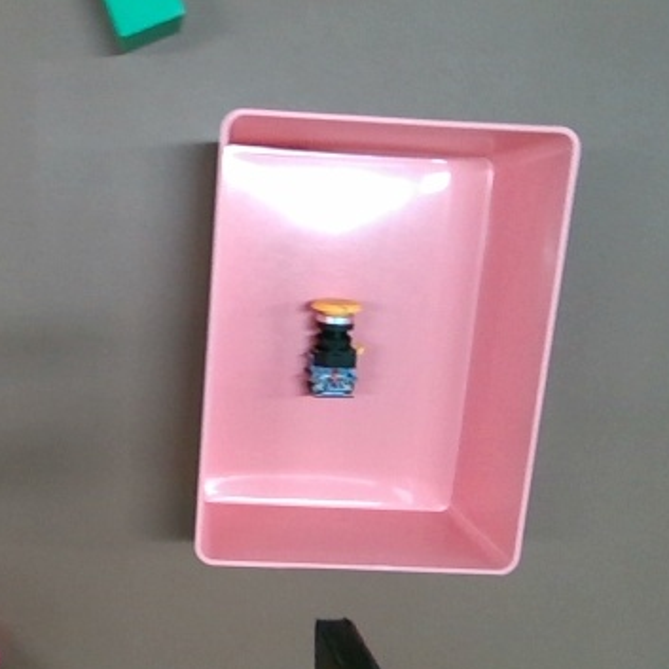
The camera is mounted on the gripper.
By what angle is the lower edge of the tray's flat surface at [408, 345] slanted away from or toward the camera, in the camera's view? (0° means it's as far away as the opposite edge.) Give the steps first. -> Normal (right, down, forward): x=0.24, y=0.15, z=-0.96
Result: away by 10°
